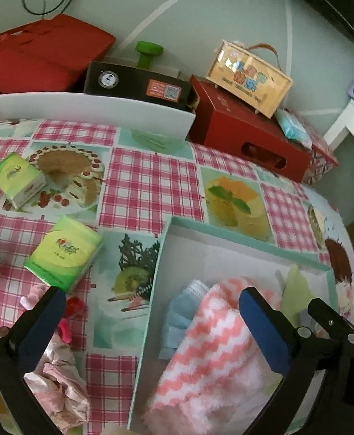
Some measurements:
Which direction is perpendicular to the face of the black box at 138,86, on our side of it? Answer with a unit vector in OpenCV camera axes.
[0.29, 0.63, -0.72]
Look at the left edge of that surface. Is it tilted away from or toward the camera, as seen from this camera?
toward
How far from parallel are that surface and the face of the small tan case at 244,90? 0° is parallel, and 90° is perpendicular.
48 deg
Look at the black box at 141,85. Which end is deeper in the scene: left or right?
right
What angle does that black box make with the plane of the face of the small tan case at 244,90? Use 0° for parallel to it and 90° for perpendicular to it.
44 deg
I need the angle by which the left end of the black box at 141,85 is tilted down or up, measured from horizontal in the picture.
up by 12 deg
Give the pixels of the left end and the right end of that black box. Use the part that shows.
85,77 and 196,101
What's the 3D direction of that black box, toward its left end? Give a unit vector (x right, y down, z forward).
[-0.90, -0.08, -0.43]
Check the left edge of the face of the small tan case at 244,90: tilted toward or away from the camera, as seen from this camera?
away
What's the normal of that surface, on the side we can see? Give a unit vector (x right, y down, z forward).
[-0.51, 0.57, -0.65]
